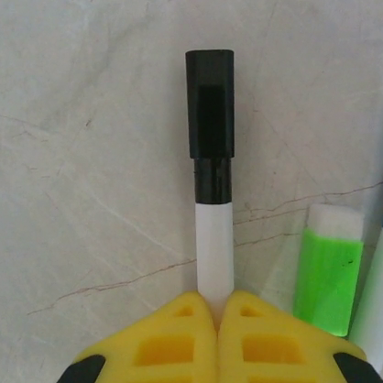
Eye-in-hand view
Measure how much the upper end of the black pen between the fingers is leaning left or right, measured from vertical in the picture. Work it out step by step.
Ends: upper (x=212, y=50); lower (x=215, y=323)
Result: Left by 1 degree.
